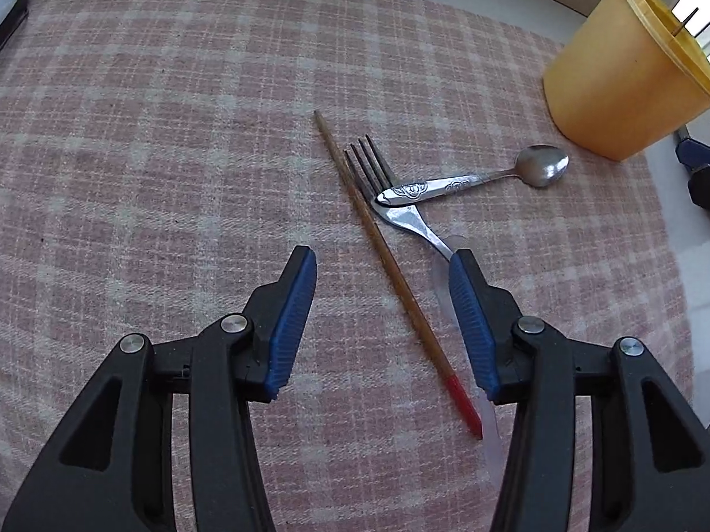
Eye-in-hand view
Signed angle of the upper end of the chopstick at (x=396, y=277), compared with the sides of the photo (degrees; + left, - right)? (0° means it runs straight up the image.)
27
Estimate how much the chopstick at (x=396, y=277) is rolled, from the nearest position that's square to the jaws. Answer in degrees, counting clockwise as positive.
-31
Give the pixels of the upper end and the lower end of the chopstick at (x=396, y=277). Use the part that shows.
(x=314, y=111) and (x=482, y=437)
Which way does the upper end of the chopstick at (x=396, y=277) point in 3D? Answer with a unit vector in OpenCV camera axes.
x=-0.43, y=-0.90, z=0.08
